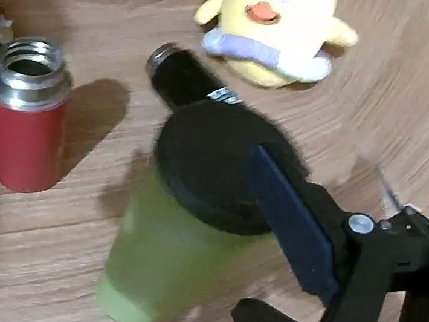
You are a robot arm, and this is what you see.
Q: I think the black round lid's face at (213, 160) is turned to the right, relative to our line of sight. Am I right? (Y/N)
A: Y
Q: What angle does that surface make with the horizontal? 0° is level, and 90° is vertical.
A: 1°
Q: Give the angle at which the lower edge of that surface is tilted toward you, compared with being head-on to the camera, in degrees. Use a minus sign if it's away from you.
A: 40
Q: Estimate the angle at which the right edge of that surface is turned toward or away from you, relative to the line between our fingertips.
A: 9° away
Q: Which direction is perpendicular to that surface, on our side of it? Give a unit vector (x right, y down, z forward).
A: x=0.36, y=-0.59, z=-0.72
